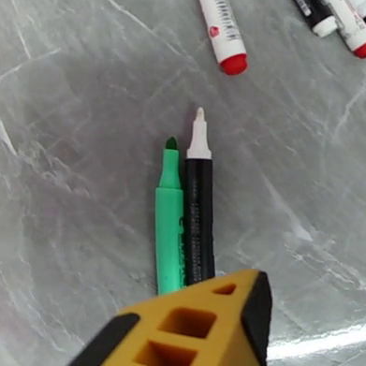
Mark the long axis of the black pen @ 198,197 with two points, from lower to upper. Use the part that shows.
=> 200,284 and 201,108
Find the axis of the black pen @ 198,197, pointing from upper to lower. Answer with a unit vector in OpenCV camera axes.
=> x=-0.05, y=1.00, z=-0.07
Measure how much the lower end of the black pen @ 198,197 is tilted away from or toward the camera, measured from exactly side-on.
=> 2° toward.
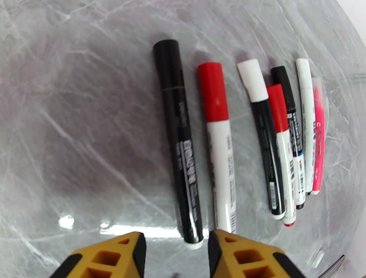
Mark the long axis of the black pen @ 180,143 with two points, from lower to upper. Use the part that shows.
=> 194,247 and 166,39
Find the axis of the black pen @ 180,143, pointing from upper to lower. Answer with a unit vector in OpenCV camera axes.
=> x=0.13, y=0.98, z=0.15
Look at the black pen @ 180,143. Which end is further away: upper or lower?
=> Lower.
